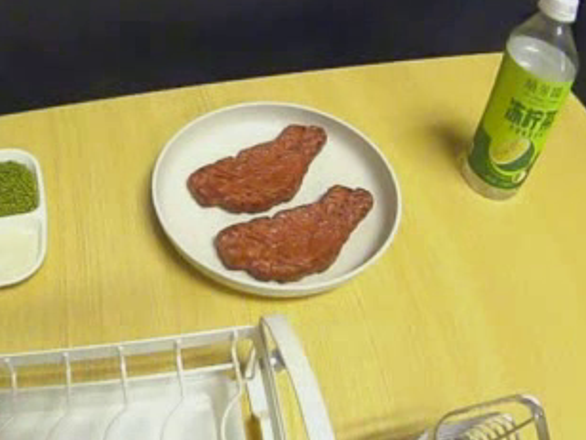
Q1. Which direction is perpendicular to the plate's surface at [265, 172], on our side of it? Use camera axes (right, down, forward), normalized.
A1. [0.11, -0.61, -0.79]

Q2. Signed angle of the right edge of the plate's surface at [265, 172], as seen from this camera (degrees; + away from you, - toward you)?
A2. 5

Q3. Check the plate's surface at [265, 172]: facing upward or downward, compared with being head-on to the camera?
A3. up

